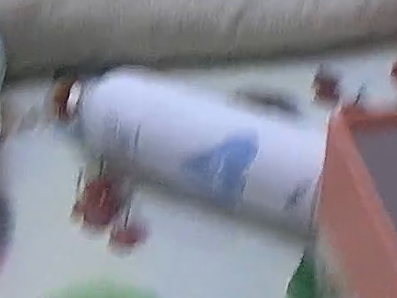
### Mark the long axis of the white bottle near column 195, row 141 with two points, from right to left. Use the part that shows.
column 322, row 191 and column 69, row 92

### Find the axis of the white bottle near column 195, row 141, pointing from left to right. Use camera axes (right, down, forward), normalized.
[0.84, 0.33, -0.43]

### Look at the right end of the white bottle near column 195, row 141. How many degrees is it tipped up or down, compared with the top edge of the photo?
down by 21°

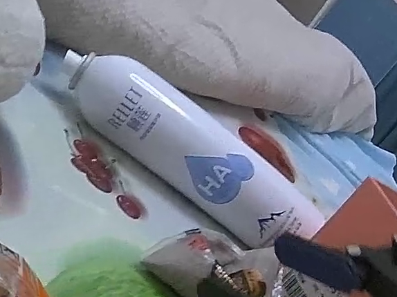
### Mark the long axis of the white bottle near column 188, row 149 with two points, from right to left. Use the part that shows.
column 305, row 247 and column 64, row 59

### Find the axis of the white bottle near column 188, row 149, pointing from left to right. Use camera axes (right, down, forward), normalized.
[0.79, 0.59, 0.16]

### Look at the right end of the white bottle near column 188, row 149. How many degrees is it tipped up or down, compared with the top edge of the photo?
down by 38°

